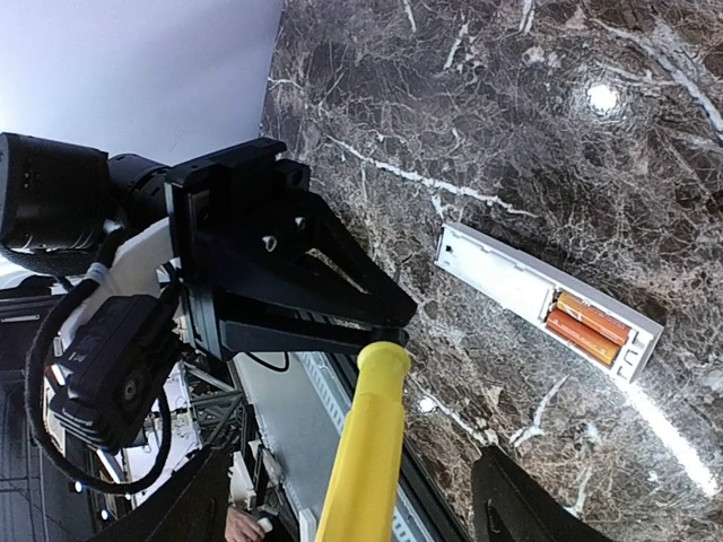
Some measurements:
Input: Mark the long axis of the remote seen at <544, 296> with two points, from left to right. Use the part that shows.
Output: <436, 237> and <649, 359>
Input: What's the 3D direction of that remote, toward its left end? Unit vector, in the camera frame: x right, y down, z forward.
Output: (-0.53, -0.40, 0.75)
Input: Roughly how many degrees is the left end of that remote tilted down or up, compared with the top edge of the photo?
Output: Up by 30°
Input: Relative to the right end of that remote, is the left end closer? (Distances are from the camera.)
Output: No
